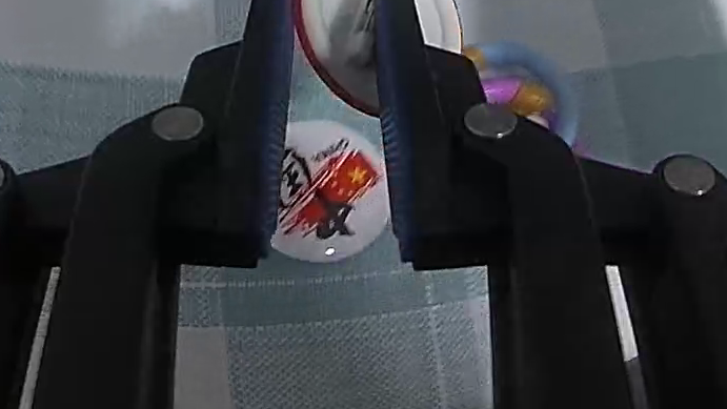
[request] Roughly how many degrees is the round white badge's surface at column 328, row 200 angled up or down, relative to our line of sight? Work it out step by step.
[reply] Normal (right, down, forward): x=0.30, y=-0.12, z=-0.94
Result: 7° up
